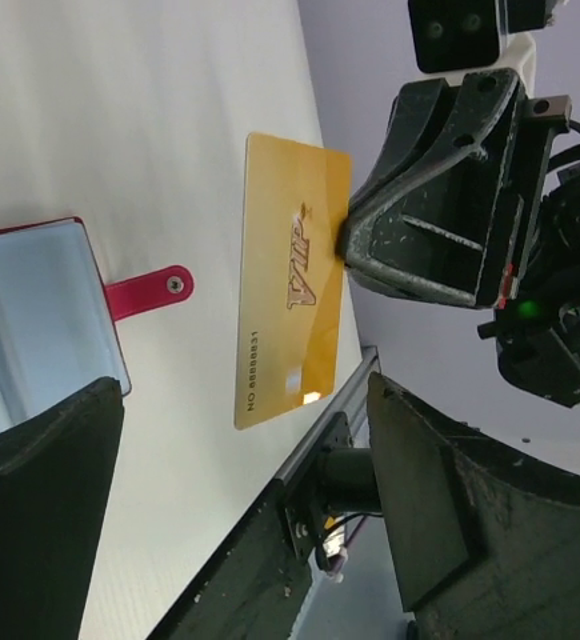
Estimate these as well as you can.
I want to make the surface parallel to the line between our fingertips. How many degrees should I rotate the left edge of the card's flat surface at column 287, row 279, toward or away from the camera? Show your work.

Normal (right, down, forward): [0.75, 0.17, -0.64]
Line between the fingertips: [1.00, 0.00, 0.08]
Result: Turn it 44 degrees away from the camera

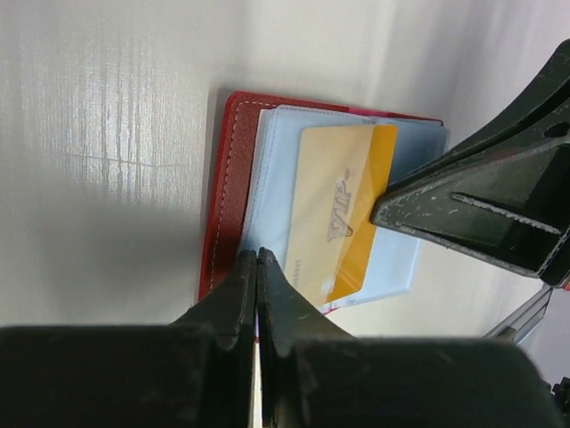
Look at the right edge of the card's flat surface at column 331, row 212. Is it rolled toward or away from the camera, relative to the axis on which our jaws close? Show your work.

Normal (right, down, forward): [0.60, 0.29, -0.74]
Line between the fingertips: [1.00, 0.00, 0.06]
Result: Away

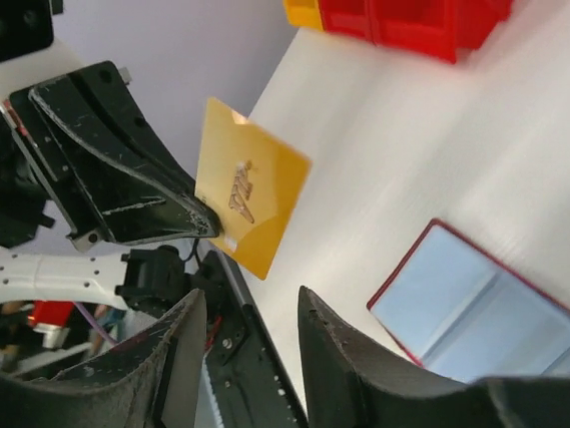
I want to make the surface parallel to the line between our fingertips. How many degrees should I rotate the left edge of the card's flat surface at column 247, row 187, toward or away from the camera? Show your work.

Normal (right, down, forward): [-0.56, 0.46, -0.69]
Line between the fingertips: [1.00, 0.01, 0.07]
Result: Turn it 37 degrees toward the camera

